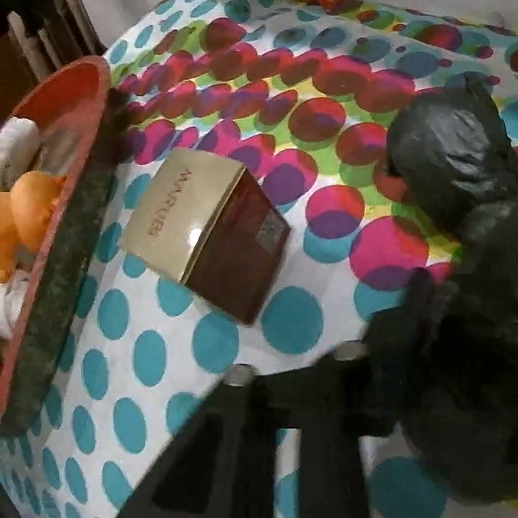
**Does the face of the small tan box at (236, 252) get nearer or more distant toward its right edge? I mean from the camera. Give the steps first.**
Normal (right, down, forward): [0.75, 0.26, -0.60]
Result: More distant

